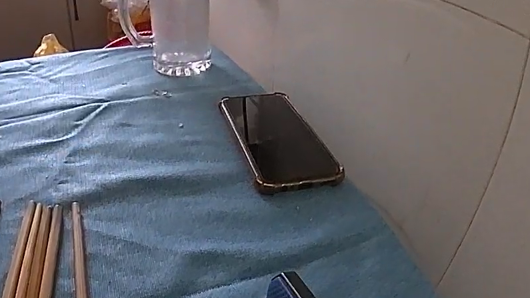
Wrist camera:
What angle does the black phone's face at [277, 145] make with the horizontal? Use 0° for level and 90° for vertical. 3 degrees
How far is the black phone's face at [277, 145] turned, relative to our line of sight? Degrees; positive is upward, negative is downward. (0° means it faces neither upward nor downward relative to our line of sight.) 58
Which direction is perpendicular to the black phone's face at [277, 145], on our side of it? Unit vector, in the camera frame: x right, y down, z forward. x=0.06, y=-0.84, z=-0.54
